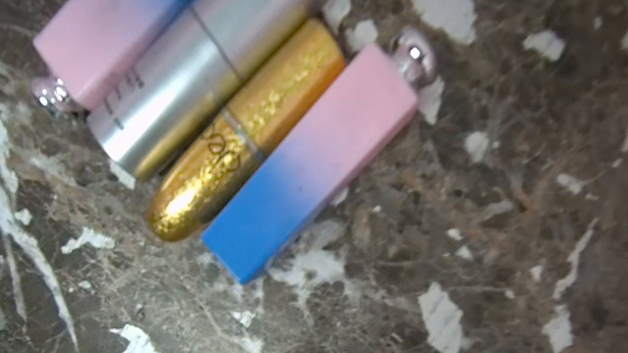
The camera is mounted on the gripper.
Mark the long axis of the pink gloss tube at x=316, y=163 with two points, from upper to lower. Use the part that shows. x=427, y=40 and x=224, y=265
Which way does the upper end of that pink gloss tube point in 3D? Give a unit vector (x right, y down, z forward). x=0.72, y=-0.70, z=0.03
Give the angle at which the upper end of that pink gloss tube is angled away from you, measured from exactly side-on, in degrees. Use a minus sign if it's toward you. 3
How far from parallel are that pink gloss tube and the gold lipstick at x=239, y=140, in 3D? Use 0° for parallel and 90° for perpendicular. 1°
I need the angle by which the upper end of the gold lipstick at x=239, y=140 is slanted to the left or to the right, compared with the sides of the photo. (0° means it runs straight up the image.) right by 40°
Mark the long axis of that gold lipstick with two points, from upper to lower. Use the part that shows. x=329, y=32 and x=159, y=236
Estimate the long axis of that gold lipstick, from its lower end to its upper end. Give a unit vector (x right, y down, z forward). x=0.72, y=-0.70, z=0.04
